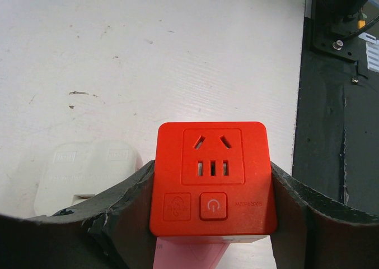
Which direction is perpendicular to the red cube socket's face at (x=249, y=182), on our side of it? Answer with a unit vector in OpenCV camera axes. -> x=-0.08, y=-0.45, z=-0.89
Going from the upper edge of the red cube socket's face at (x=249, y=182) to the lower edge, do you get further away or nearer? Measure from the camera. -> nearer
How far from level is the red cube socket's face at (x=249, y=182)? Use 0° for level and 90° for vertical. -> 10°
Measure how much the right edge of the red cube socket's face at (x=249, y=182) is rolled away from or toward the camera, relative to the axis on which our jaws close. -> 1° away
